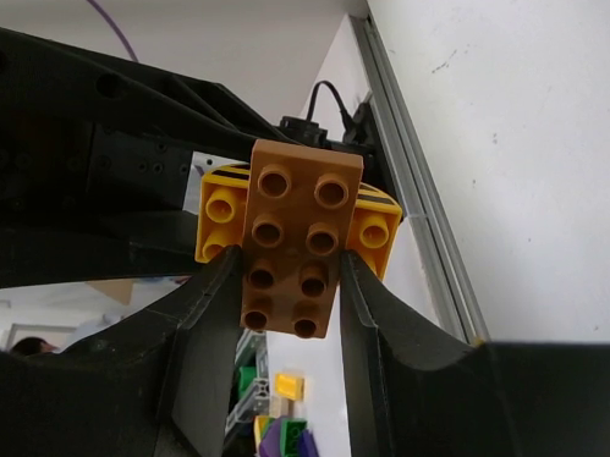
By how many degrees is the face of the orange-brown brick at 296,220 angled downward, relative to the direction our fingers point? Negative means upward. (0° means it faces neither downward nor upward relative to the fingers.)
-30
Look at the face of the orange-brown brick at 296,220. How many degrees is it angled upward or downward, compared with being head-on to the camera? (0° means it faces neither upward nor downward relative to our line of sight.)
Down by 23°
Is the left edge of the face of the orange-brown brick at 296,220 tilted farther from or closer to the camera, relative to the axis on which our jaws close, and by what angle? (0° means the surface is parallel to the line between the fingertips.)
Farther by 1°
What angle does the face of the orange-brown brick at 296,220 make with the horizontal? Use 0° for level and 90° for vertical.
73°
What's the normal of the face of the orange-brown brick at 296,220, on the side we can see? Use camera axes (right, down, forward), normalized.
(-0.04, 0.41, -0.91)
